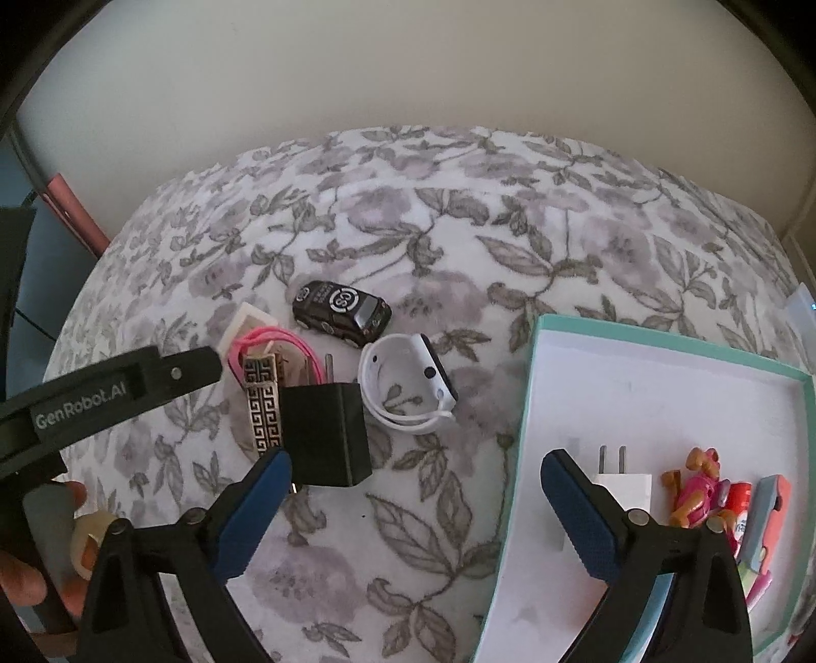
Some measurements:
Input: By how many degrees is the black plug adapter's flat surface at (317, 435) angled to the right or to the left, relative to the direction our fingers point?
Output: left by 12 degrees
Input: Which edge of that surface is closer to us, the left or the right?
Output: right
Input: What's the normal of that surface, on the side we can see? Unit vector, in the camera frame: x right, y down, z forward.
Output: x=-0.21, y=-0.24, z=-0.95
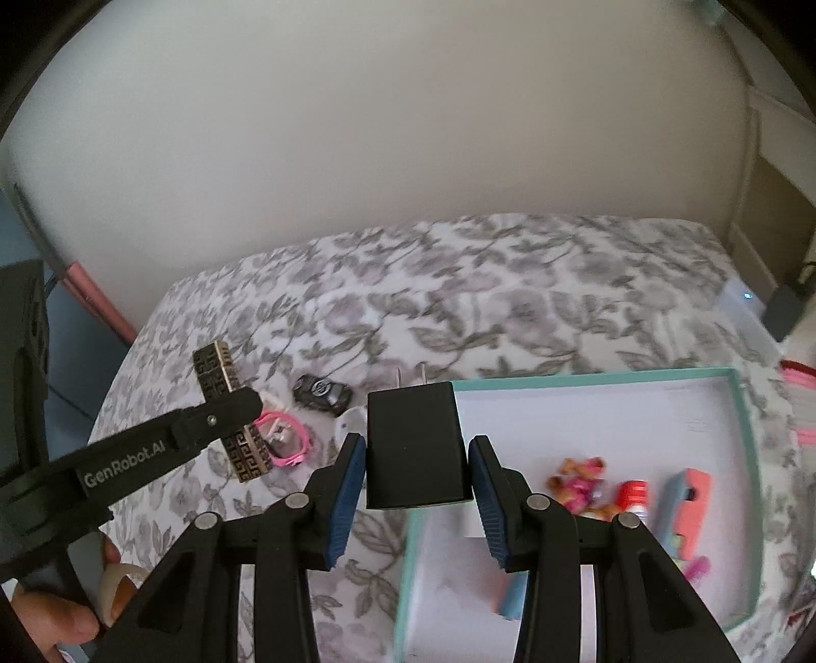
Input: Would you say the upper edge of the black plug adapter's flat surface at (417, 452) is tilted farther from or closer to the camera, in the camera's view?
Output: farther
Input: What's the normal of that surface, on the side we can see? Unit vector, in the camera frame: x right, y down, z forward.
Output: x=-0.22, y=-0.57, z=-0.79
